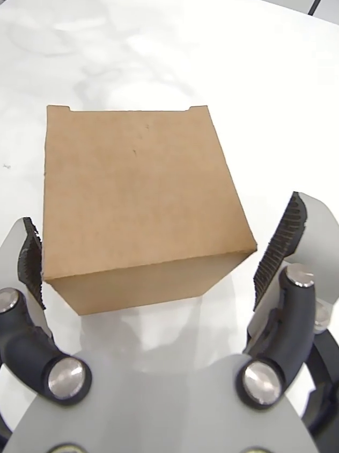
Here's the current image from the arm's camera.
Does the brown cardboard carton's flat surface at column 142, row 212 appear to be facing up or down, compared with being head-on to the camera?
up

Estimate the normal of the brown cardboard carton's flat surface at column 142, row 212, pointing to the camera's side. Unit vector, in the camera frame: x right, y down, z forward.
x=0.13, y=-0.39, z=-0.91

